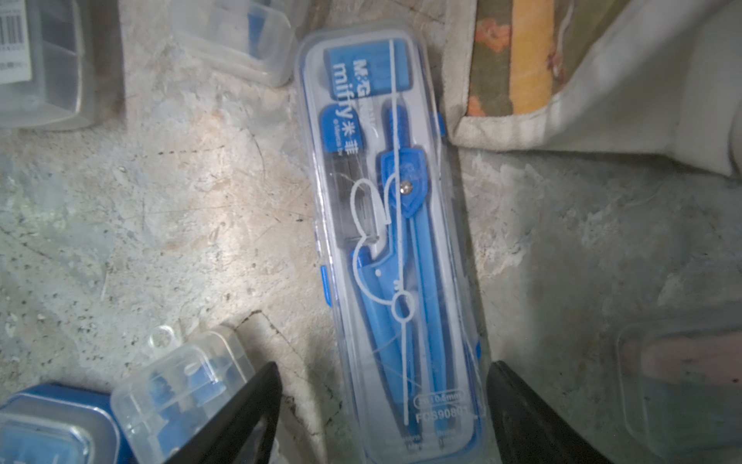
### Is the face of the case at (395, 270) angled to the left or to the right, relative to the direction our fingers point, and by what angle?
3 degrees right

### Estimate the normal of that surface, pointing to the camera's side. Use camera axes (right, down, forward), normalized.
(0.01, 0.01, -1.00)

